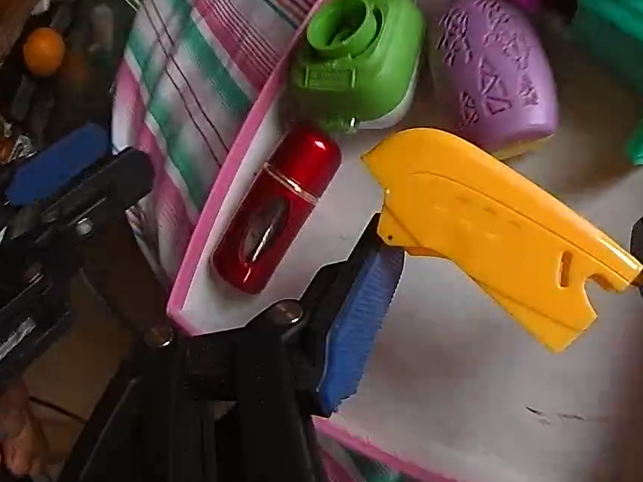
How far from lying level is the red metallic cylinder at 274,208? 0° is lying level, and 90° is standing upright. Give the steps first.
Ends: upper 318,129; lower 234,289
Axis, lower to upper (right, down, forward): x=0.48, y=-0.87, z=-0.11
Up: x=-0.51, y=-0.24, z=-0.83
Result: 3°
